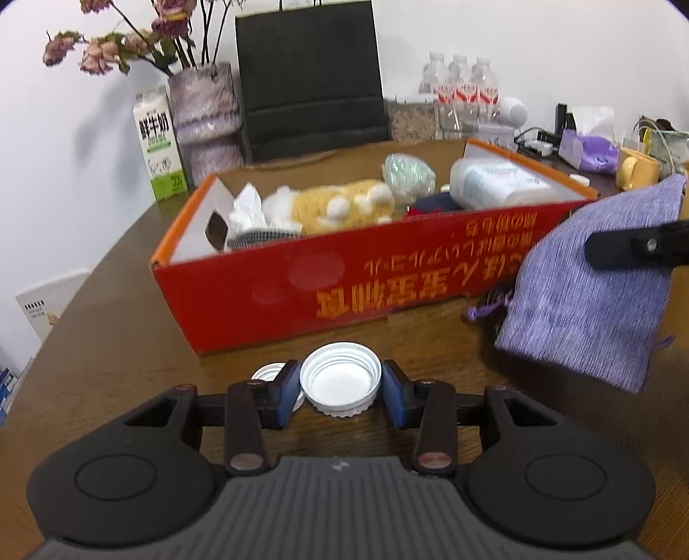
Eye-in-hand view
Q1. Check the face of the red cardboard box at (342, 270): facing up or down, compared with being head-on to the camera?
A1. down

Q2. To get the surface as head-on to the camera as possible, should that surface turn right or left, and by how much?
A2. turn it left by 15 deg

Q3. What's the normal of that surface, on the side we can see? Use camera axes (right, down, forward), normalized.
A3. x=0.21, y=0.59, z=-0.78

